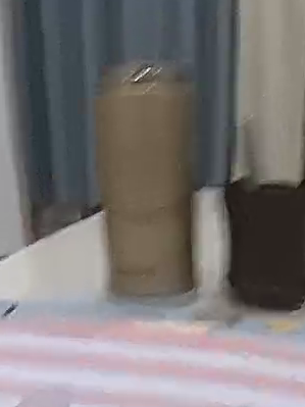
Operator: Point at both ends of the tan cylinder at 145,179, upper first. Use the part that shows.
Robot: 135,64 and 155,296
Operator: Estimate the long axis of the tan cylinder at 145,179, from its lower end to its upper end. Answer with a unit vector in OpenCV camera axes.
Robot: [-0.08, -0.98, -0.16]
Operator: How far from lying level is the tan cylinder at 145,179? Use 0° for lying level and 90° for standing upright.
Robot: 88 deg
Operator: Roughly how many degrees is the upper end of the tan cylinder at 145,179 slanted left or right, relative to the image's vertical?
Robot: 5 deg left
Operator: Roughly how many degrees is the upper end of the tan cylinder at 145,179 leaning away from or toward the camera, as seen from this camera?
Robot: 7 deg toward
